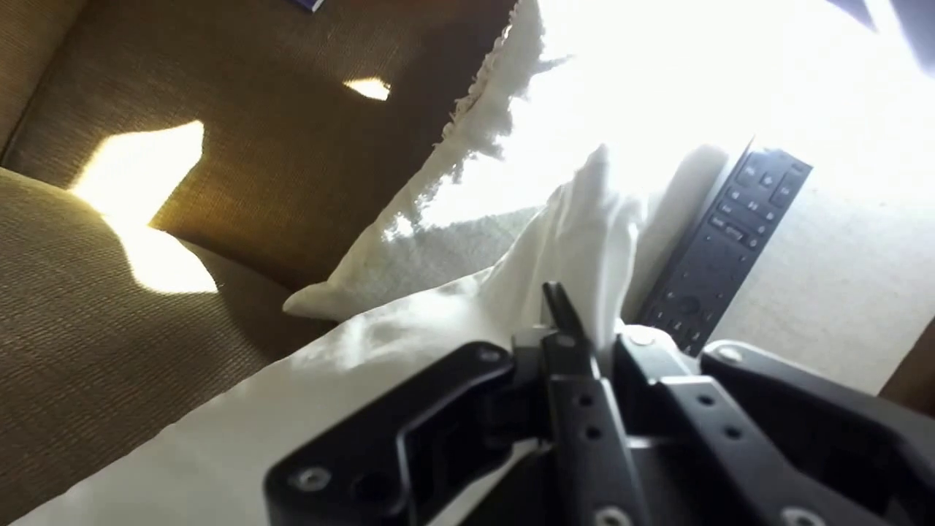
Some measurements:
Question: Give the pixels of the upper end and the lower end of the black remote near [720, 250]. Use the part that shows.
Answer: [779, 149] and [666, 342]

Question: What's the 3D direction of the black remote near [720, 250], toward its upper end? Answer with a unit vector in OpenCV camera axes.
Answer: x=0.47, y=-0.88, z=-0.10

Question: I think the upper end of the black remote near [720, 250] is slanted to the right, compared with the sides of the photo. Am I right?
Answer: Yes

